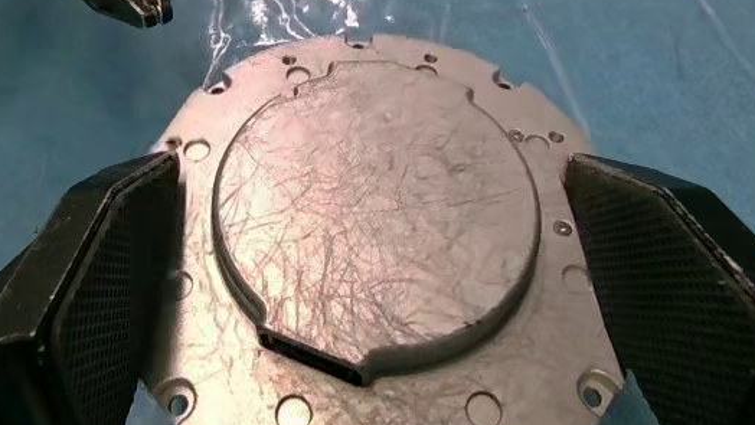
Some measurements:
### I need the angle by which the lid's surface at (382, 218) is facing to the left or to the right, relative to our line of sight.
to the right by 6 degrees

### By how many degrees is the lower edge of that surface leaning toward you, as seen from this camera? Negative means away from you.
32

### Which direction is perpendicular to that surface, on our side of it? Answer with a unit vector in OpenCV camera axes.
[0.09, -0.54, -0.84]

